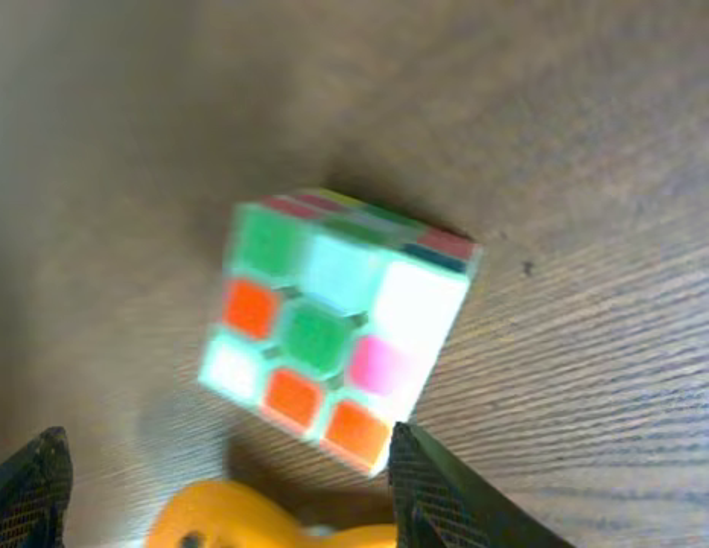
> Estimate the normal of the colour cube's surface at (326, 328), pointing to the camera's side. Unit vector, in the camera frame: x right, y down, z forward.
[-0.24, 0.22, -0.94]
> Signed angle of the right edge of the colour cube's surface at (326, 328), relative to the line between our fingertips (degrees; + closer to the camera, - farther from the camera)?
29
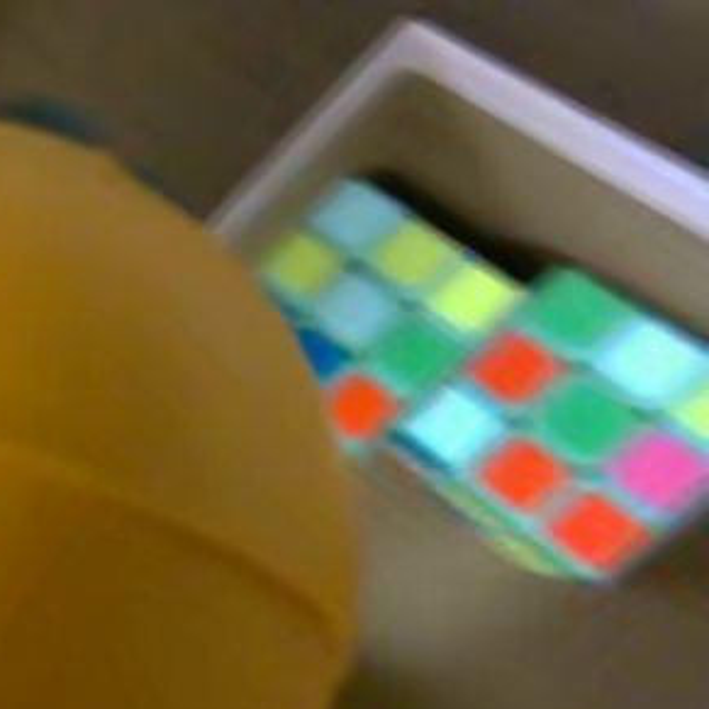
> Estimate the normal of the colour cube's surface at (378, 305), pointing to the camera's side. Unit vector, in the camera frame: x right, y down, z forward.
[0.04, -0.22, -0.97]
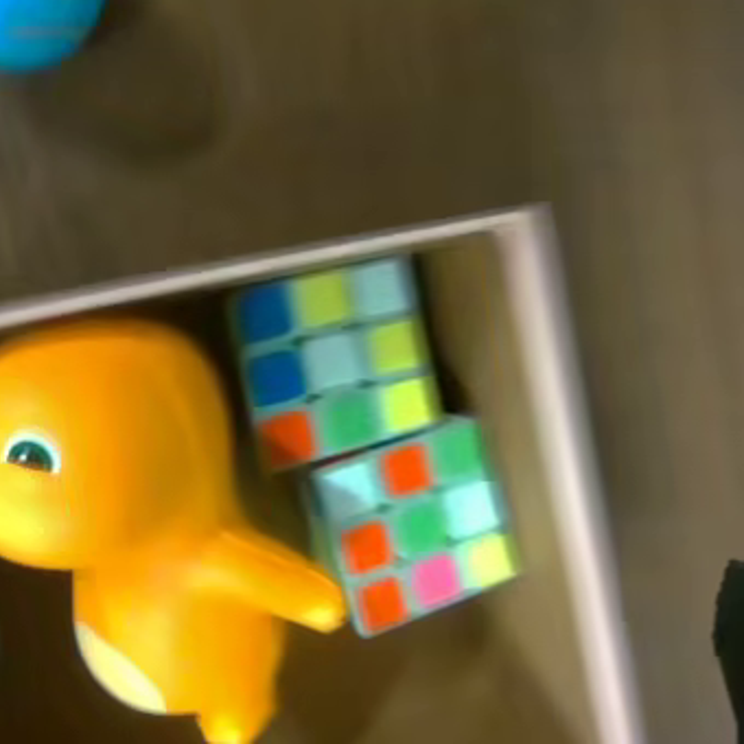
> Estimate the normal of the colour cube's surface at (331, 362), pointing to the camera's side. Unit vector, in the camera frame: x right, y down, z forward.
[0.33, 0.03, -0.94]
